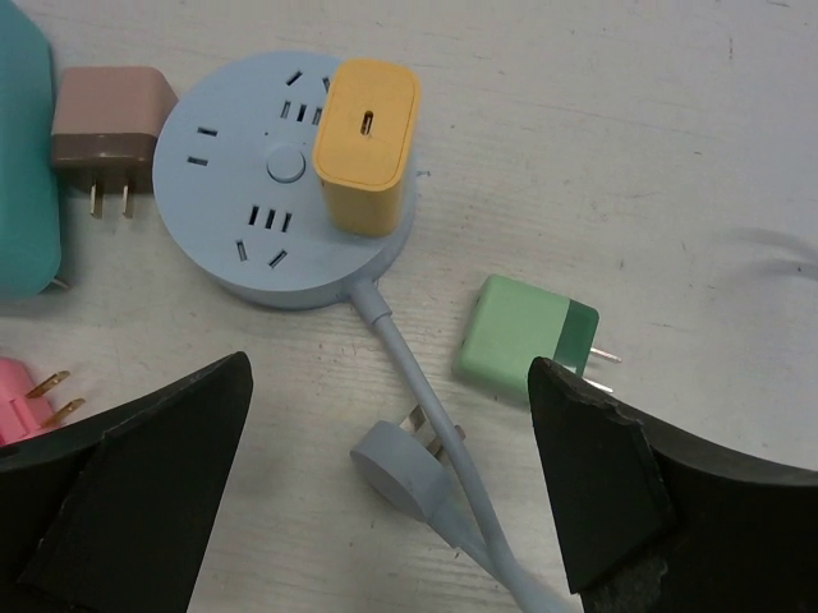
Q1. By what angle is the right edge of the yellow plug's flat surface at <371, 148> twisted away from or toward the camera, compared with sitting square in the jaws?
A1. 2 deg away from the camera.

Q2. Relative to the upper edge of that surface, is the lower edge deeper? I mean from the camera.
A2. No.

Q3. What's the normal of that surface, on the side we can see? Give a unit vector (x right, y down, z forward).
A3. x=0.04, y=-0.19, z=-0.98

